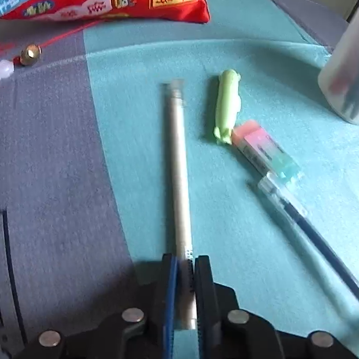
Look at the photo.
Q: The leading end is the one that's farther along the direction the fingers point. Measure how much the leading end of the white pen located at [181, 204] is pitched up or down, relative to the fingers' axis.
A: 50° up
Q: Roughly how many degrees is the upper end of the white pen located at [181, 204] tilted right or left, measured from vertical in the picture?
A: 4° left
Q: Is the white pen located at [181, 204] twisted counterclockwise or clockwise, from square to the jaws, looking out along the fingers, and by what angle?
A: 5° counterclockwise
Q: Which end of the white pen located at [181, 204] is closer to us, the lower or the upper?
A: Lower
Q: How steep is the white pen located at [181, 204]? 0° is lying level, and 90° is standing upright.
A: 0°
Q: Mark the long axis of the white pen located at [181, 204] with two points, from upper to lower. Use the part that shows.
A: [174, 79] and [190, 329]
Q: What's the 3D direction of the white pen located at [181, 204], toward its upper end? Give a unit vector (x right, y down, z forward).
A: (-0.05, -0.88, 0.47)
